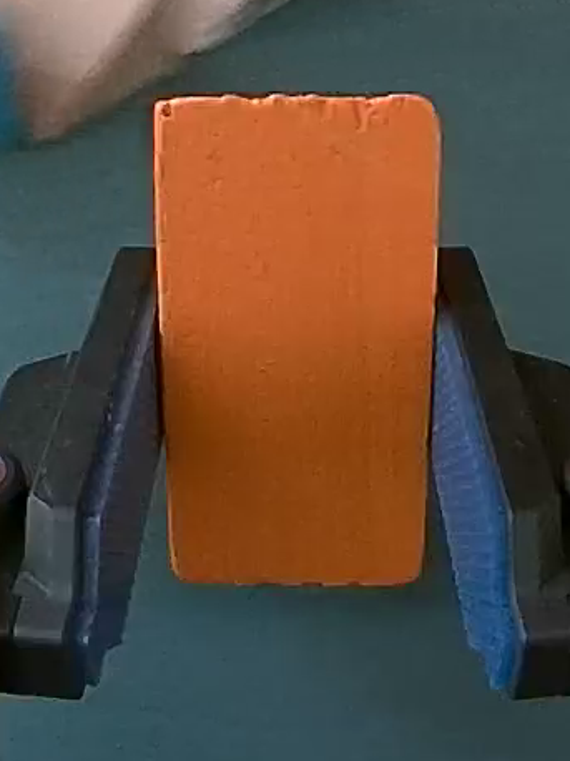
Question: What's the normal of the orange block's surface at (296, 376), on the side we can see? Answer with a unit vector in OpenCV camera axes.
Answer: x=0.00, y=0.42, z=-0.91

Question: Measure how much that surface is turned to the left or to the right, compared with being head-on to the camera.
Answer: Right by 1 degree.

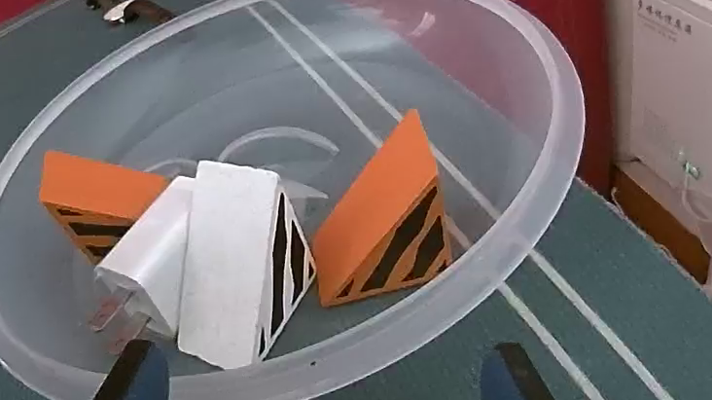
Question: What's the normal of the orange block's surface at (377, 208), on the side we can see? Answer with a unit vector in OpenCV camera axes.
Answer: x=-0.81, y=-0.33, z=-0.48

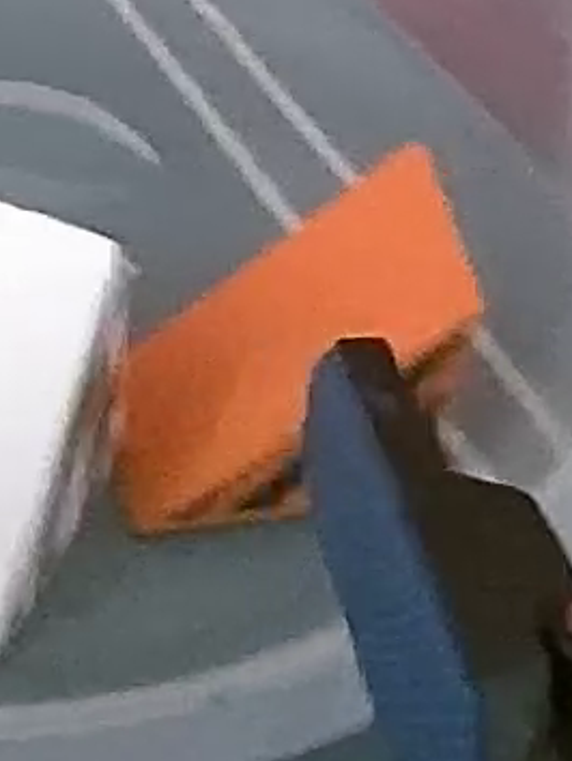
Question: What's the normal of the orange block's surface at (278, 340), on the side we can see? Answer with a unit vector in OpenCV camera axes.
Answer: x=-0.60, y=-0.31, z=-0.74

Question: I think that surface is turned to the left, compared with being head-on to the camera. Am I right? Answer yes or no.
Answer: Yes.

